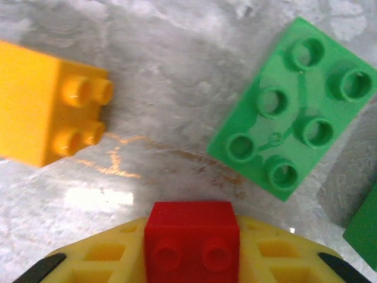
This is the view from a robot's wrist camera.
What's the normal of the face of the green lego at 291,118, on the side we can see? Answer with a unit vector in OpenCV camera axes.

(-0.06, 0.19, -0.98)

